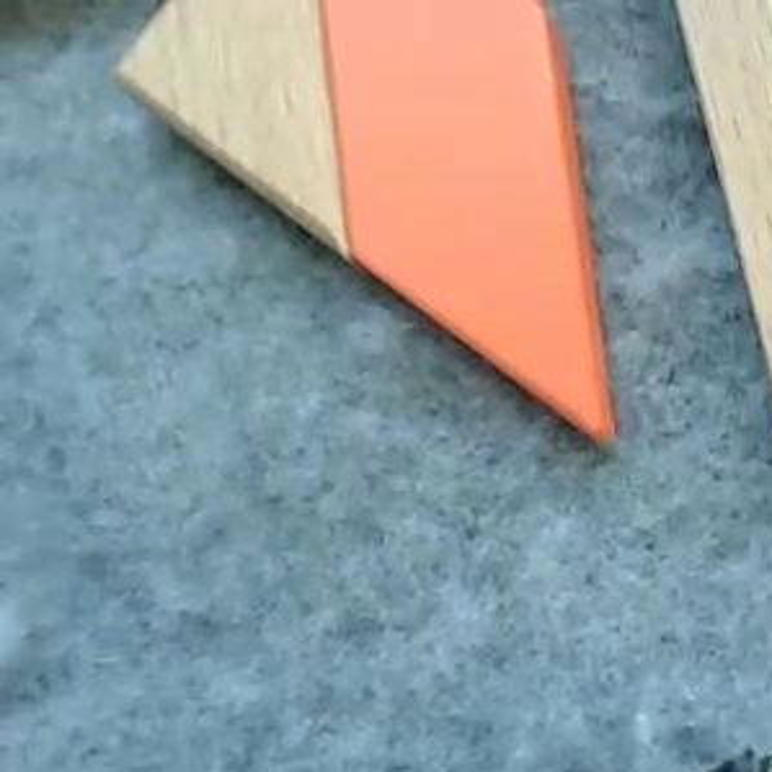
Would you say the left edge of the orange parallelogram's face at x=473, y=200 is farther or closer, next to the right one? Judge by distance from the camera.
Farther

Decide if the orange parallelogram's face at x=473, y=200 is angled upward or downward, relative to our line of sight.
Up

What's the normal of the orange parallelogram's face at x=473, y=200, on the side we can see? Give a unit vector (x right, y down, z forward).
(-0.36, -0.21, -0.91)

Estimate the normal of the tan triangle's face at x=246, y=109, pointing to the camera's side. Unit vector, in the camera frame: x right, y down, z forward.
(-0.37, -0.21, -0.91)

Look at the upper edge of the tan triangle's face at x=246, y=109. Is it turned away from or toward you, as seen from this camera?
Away

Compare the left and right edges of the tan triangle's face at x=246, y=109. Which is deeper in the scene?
Left

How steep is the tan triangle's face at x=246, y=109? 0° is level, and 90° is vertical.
1 deg

